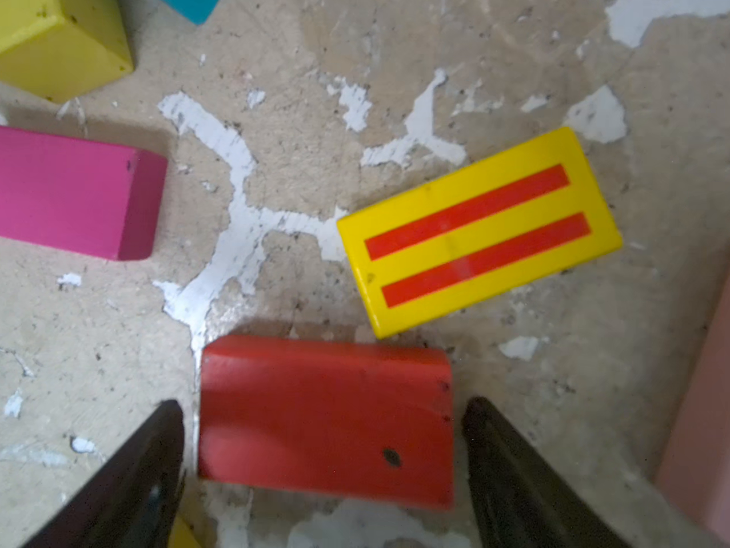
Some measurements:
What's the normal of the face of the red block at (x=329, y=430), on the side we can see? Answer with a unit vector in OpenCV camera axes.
x=0.00, y=0.03, z=-1.00

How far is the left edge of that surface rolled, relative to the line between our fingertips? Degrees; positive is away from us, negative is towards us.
7

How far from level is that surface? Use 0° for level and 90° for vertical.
3 degrees

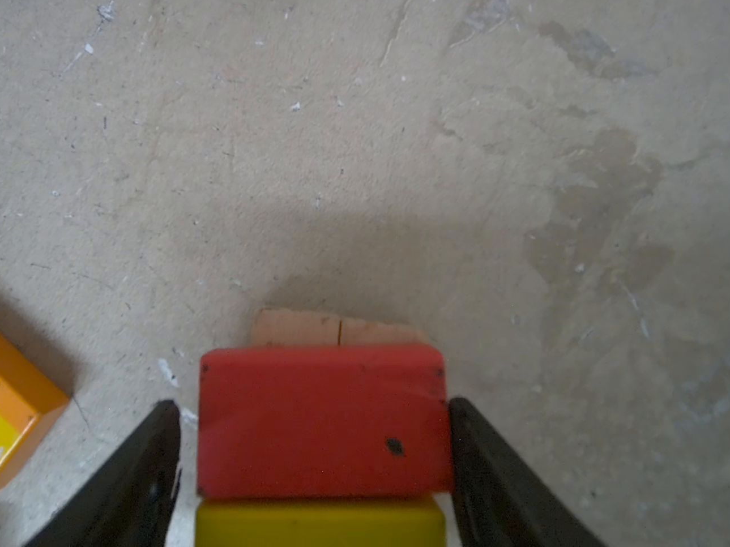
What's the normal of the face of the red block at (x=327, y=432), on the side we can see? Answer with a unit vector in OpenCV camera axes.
x=0.11, y=-0.06, z=-0.99

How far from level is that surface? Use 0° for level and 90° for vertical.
3 degrees

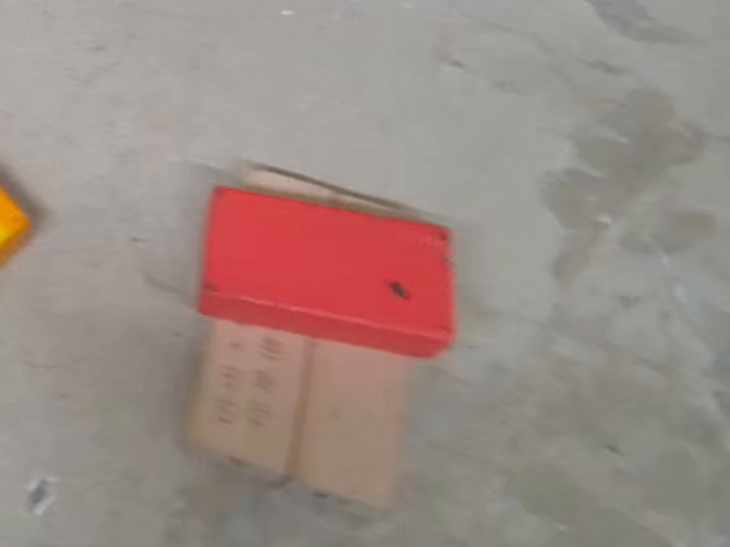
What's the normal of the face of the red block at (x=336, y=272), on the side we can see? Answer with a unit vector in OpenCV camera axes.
x=0.31, y=-0.38, z=-0.87

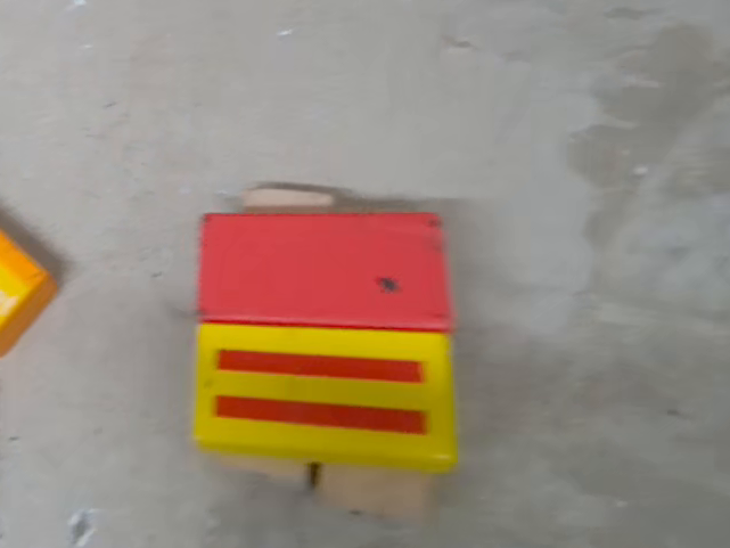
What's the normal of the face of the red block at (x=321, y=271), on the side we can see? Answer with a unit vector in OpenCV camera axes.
x=0.06, y=-0.39, z=-0.92

